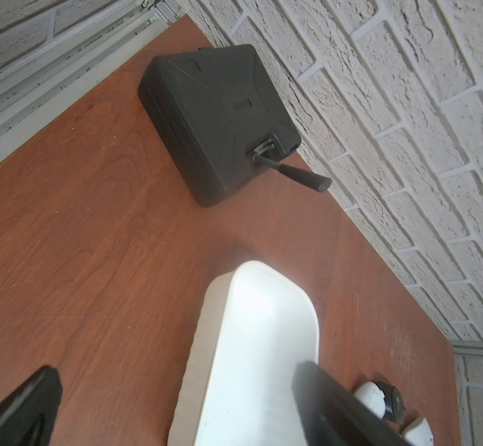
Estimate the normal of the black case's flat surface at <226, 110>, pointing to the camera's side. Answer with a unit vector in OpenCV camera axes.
x=0.69, y=-0.24, z=-0.69
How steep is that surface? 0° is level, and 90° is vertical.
1°
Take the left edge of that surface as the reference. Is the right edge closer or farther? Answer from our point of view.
farther
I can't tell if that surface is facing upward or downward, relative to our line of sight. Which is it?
upward
